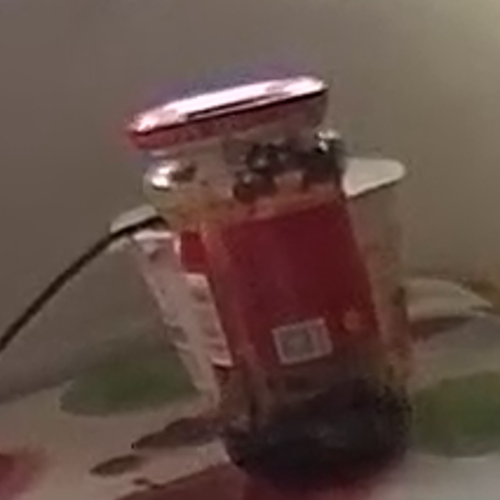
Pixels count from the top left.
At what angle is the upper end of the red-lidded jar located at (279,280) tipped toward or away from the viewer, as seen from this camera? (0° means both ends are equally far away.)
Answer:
12 deg toward the viewer
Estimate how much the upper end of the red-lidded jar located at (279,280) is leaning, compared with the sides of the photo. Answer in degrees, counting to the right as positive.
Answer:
-17
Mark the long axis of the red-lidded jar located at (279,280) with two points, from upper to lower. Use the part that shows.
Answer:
(217,87) and (336,476)
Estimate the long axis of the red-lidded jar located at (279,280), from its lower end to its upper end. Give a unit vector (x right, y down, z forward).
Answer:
(-0.27, -0.95, -0.18)
